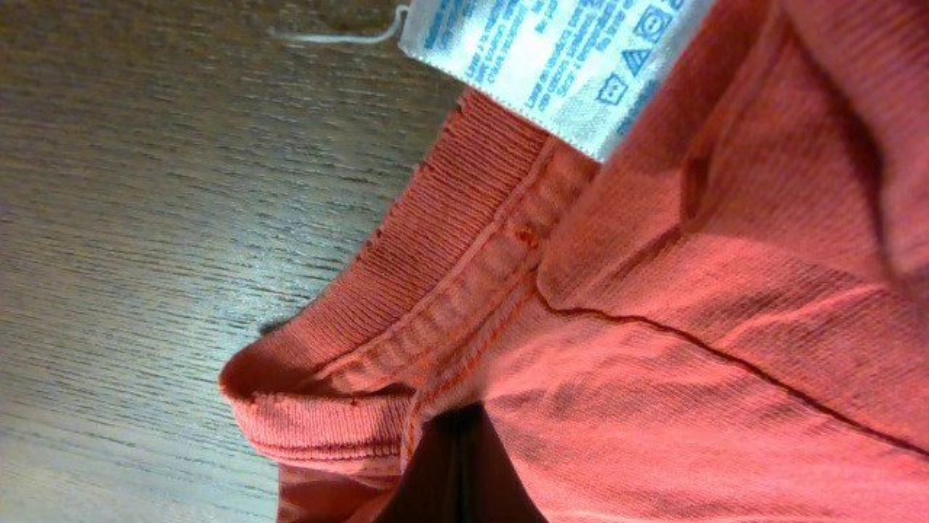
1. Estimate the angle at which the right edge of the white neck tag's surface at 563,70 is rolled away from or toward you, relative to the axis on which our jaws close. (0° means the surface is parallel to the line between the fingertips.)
Toward by 20°
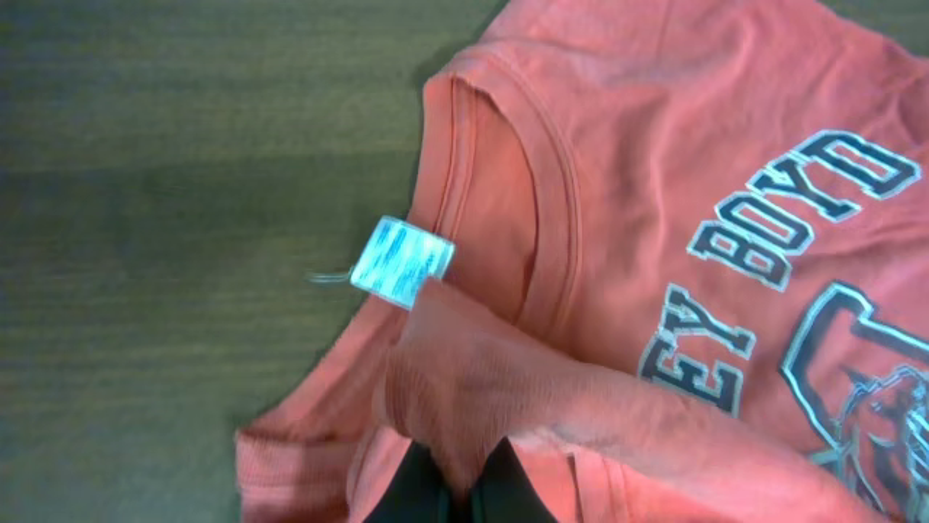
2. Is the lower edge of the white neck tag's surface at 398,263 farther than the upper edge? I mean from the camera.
Nope
